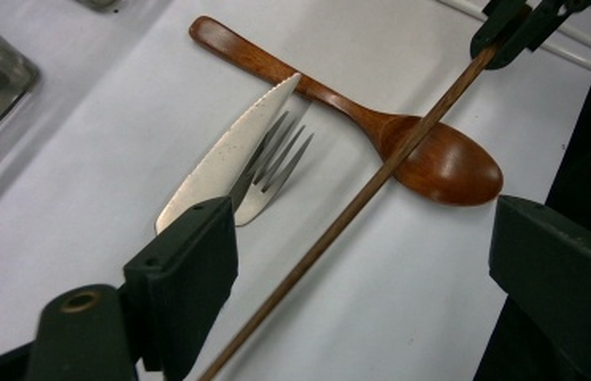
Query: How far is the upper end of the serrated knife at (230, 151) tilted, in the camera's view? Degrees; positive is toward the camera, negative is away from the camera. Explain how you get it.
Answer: Ends: upper (298, 74); lower (159, 233)
Axis, lower to upper (right, down, forward): x=0.63, y=-0.77, z=0.08
Result: -3
